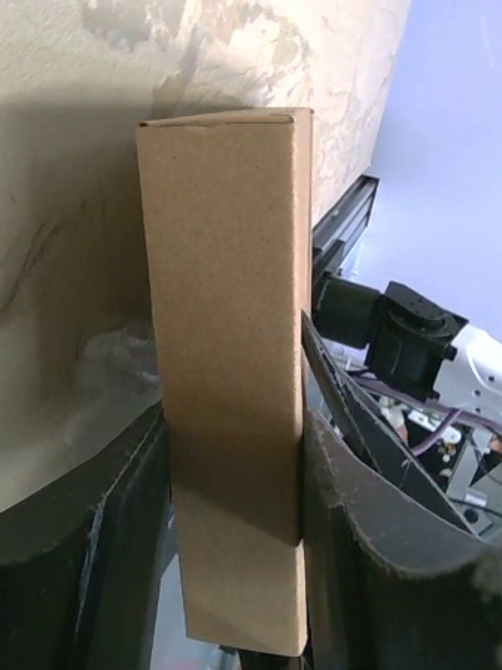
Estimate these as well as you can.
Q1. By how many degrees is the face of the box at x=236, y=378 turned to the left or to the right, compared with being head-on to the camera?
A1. Left by 12 degrees.

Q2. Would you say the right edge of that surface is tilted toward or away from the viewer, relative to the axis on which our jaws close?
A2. Toward.

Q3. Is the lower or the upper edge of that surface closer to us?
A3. Upper.

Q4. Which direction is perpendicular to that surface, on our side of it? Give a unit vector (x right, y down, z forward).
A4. x=-0.16, y=0.37, z=-0.91

